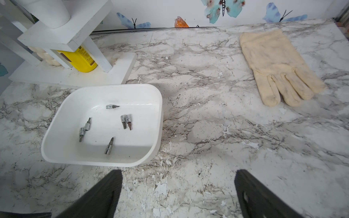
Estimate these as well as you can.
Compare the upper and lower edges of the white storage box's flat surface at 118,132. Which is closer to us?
the lower edge
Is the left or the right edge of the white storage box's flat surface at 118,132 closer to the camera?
the right edge
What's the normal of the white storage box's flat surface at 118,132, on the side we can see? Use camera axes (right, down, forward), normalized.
[-0.14, -0.45, -0.88]
